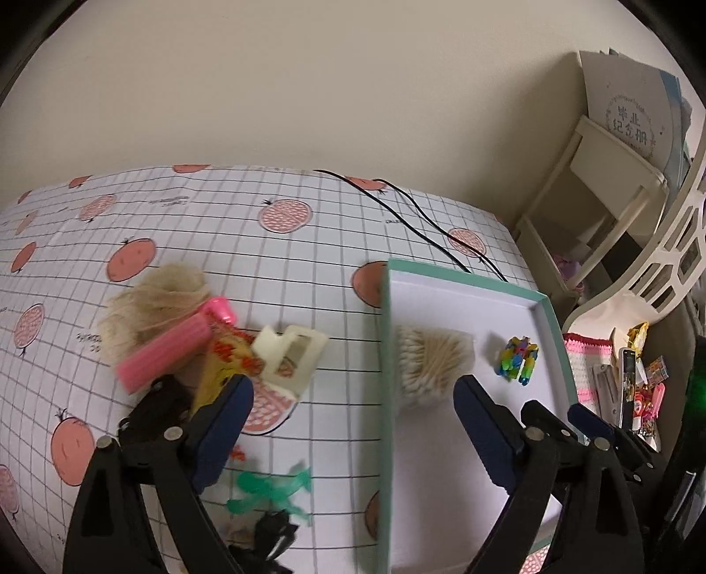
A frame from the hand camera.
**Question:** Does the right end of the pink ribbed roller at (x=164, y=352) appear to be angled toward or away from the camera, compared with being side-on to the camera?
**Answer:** Away from the camera

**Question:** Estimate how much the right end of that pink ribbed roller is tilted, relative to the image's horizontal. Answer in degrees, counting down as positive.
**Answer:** -37

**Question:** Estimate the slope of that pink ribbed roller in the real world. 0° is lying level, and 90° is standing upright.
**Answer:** 13 degrees

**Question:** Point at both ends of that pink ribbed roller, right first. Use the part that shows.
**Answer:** (x=208, y=321) and (x=122, y=385)

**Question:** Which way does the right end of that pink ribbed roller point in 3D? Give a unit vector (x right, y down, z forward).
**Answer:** [0.47, -0.43, 0.77]

